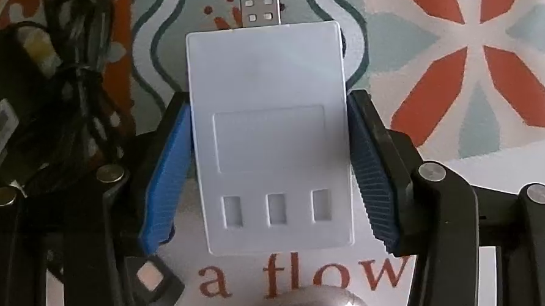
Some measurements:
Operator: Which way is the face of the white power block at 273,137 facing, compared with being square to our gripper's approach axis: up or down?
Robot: Up
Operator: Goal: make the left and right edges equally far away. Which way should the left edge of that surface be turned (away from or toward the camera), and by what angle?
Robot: Turn it 2° toward the camera
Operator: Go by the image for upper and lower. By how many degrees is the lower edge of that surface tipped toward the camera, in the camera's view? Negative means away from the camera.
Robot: -9
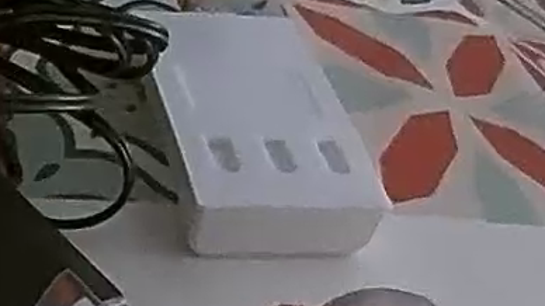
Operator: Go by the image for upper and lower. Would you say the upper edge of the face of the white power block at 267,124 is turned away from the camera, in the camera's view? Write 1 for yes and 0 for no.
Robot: 1
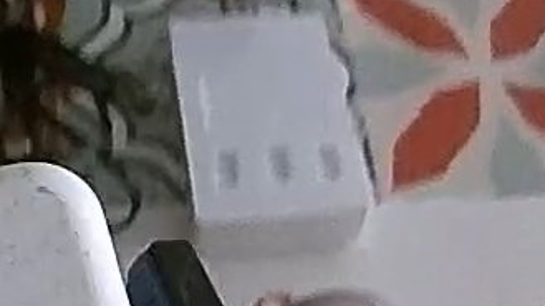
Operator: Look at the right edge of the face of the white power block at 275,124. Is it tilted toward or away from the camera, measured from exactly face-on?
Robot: Away
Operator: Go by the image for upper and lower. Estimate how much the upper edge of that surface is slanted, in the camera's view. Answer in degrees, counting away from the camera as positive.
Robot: 41
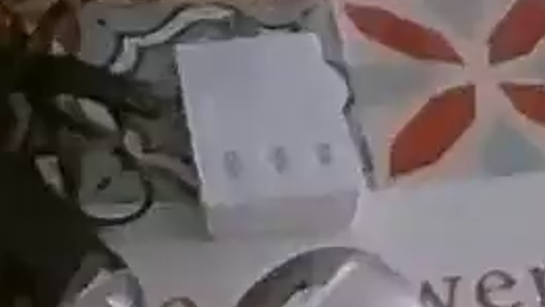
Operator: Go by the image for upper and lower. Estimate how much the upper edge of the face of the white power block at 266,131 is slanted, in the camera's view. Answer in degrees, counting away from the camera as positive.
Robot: 46
